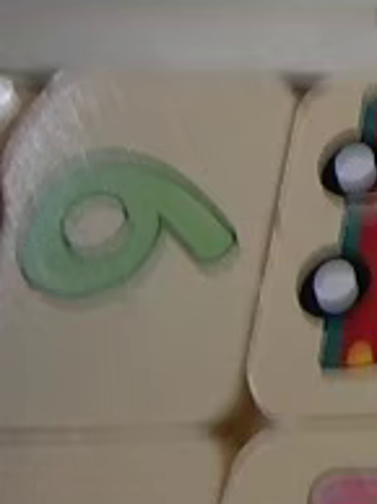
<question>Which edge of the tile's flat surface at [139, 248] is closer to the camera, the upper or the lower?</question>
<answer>Lower</answer>
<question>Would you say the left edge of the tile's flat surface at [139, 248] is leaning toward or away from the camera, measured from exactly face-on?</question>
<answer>Away</answer>
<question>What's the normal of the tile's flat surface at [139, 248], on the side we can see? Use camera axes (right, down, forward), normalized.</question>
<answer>(-0.41, -0.22, -0.89)</answer>
